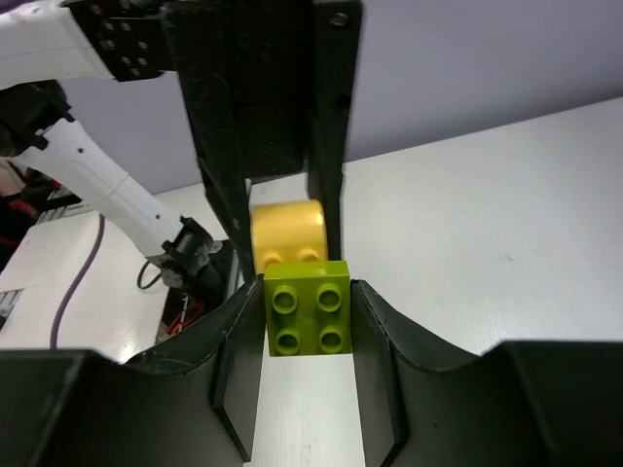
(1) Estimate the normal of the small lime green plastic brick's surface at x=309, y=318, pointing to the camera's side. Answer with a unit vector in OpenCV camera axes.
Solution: [-0.03, 0.20, -0.98]
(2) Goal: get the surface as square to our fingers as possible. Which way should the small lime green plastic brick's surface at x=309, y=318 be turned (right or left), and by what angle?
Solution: turn it 2 degrees right
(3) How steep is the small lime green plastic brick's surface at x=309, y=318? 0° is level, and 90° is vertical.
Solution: 54 degrees
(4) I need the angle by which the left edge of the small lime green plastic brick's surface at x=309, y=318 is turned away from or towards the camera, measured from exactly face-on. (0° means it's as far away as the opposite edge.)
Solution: 2 degrees away from the camera
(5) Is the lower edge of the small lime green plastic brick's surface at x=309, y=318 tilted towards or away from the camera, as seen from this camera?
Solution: away from the camera
